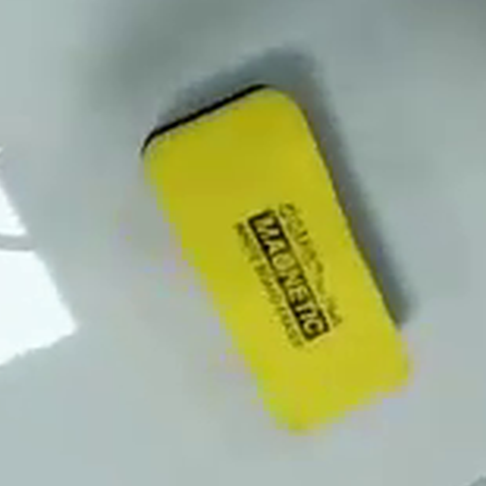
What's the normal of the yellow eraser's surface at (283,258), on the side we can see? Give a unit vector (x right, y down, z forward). (0.13, 0.28, -0.95)
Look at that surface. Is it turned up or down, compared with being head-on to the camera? Down.
